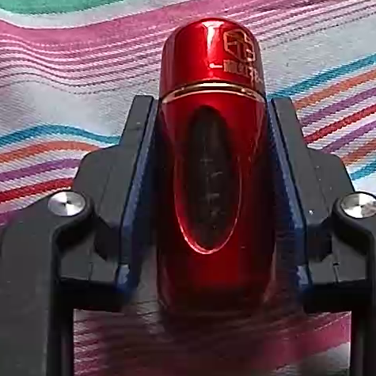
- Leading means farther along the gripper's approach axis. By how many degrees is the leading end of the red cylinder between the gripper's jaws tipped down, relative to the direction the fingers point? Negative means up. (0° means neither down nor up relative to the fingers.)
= -41
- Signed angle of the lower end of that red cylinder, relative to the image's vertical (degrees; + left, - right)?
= -1
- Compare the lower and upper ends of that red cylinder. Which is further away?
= the upper end
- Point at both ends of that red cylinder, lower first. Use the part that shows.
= (217, 313) and (212, 18)
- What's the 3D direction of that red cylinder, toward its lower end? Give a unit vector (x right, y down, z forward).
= (-0.01, 0.98, -0.17)
